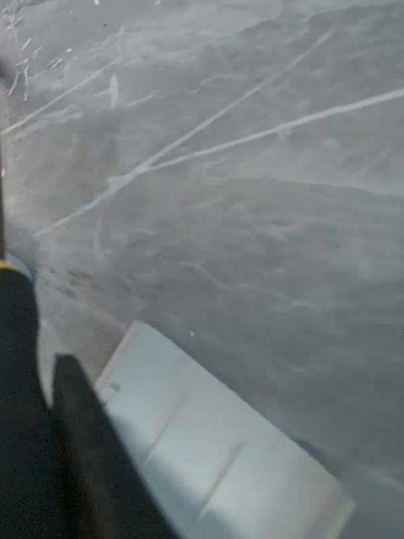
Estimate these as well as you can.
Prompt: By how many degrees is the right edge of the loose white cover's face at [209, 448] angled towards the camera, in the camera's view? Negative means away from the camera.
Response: 4

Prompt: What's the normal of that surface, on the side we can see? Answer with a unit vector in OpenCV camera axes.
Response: [-0.05, -0.04, -1.00]

